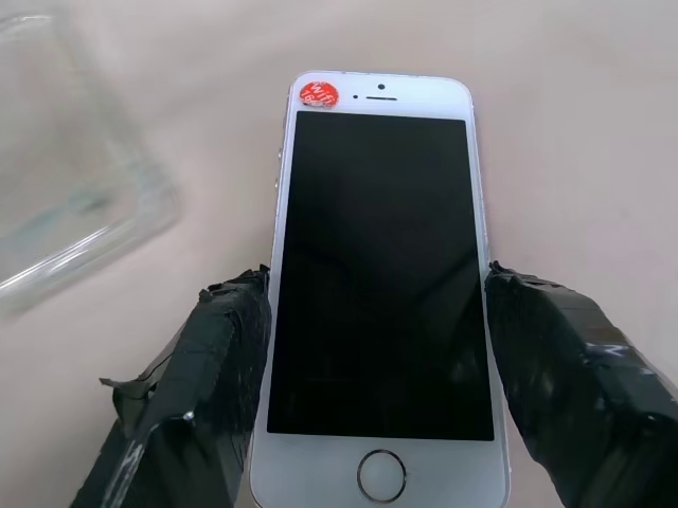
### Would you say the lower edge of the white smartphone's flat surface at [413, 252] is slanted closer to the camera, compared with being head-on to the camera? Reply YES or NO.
YES

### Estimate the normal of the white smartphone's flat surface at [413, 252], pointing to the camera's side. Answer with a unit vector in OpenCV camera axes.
(-0.01, -0.40, -0.92)

